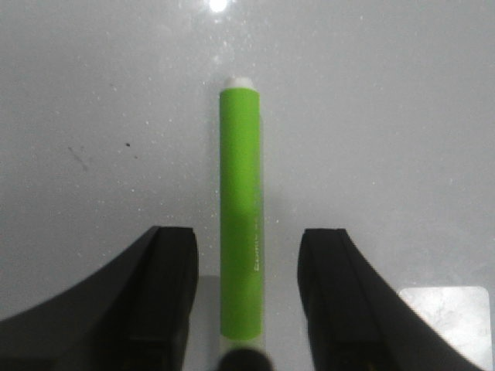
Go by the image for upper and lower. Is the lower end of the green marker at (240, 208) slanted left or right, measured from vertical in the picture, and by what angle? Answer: 1 degree right.
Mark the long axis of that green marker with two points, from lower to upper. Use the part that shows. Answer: (242, 350) and (238, 78)
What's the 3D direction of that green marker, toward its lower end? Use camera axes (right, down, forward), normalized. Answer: [0.02, 1.00, -0.04]
